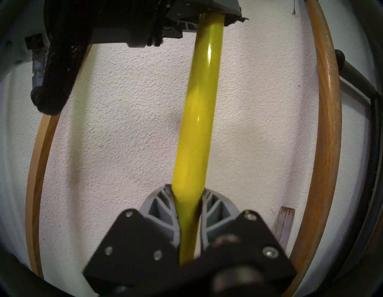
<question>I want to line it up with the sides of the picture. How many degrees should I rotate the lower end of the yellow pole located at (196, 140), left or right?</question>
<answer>Turn it 6 degrees right</answer>
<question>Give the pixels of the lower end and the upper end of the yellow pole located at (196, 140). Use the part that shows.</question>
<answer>(181, 264) and (209, 12)</answer>
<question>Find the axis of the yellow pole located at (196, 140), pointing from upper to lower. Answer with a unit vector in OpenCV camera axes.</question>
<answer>[-0.11, 0.99, -0.02]</answer>
